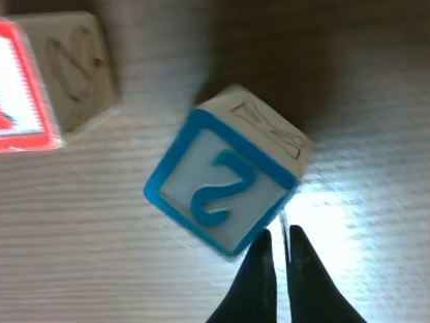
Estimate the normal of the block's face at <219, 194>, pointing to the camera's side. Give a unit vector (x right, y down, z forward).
(-0.19, 0.39, -0.90)
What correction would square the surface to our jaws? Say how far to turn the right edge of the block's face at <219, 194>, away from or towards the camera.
turn it away from the camera by 2°
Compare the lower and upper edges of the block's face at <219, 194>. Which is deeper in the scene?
the lower edge
